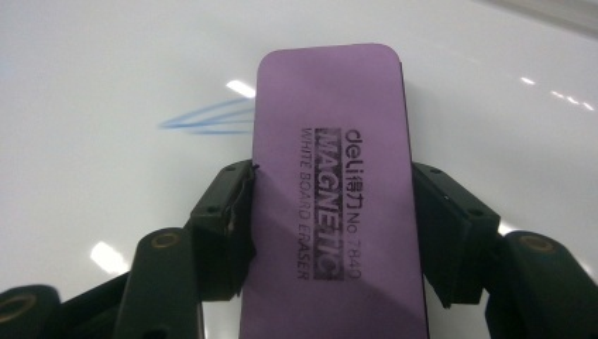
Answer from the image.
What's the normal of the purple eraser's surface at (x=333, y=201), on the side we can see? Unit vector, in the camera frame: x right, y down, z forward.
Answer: [-0.11, -0.23, -0.97]
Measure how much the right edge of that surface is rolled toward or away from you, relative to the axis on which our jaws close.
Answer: Toward by 7°.
